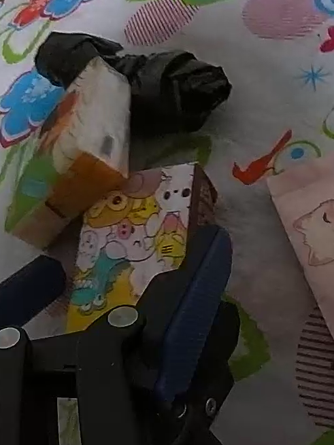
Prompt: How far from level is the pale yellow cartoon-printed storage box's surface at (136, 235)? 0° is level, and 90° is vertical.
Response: 1°

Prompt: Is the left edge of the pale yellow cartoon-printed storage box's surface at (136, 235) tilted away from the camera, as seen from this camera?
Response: yes

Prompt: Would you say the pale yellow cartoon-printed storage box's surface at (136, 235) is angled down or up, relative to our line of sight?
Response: up

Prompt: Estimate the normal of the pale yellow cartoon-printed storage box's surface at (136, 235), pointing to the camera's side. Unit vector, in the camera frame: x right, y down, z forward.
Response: x=-0.42, y=-0.44, z=-0.80

